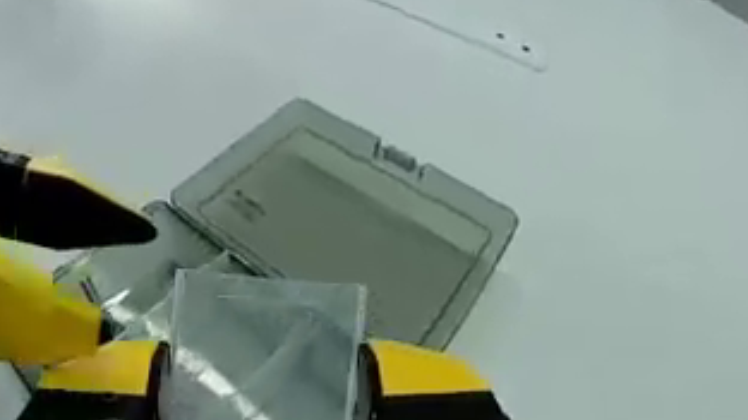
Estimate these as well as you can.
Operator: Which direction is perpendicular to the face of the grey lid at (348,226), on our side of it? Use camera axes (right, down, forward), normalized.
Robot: (0.15, -0.62, -0.77)
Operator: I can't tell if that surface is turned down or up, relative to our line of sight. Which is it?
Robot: Up
